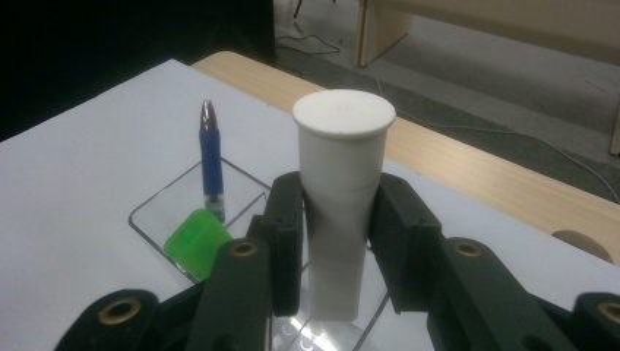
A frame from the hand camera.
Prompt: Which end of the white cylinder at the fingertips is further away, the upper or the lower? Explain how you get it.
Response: Ends: upper (x=343, y=90); lower (x=332, y=320)
Axis, lower to upper (right, down, forward): [-0.01, -0.83, -0.55]
Result: lower

